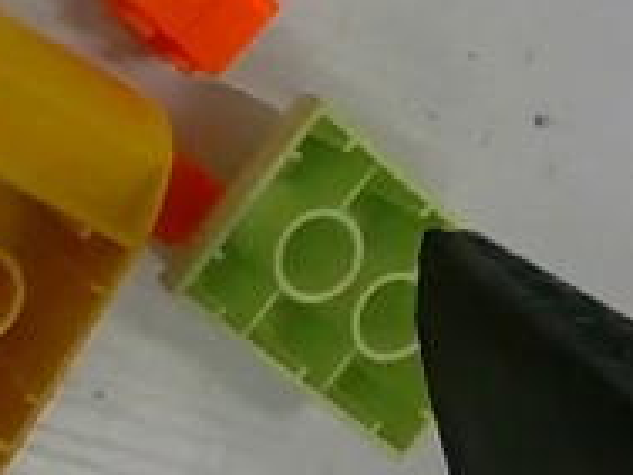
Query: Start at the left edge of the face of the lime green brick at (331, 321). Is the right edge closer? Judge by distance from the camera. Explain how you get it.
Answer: Normal (right, down, forward): [0.44, 0.29, -0.85]
Result: Nope.
